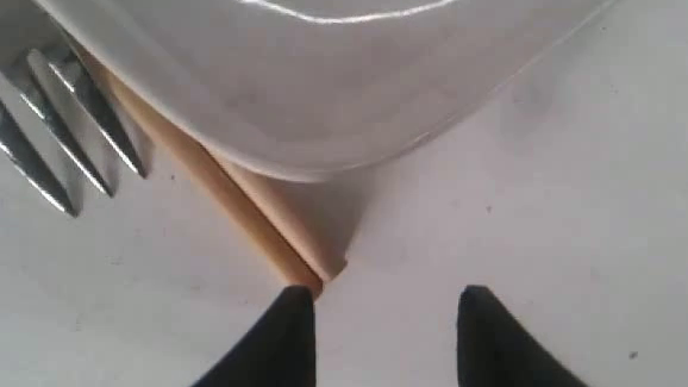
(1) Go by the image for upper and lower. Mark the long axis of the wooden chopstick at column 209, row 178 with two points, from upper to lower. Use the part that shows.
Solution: column 84, row 51 and column 321, row 292
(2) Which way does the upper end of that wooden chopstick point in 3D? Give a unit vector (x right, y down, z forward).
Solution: x=-0.67, y=-0.72, z=-0.15
